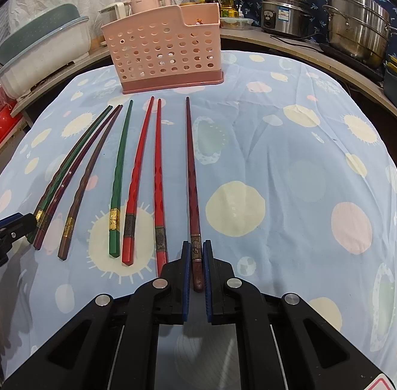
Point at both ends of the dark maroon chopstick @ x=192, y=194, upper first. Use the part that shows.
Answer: x=187, y=97 and x=199, y=292
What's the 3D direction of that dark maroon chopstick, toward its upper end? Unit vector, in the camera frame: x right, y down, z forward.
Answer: (-0.07, -0.82, 0.56)
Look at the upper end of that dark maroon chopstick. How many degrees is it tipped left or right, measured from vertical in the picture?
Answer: left by 4°
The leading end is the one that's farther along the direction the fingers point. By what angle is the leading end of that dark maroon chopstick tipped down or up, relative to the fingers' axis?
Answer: up by 43°
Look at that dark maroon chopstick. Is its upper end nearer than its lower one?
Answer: no
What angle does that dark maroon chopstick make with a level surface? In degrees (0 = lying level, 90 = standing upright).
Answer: 1°
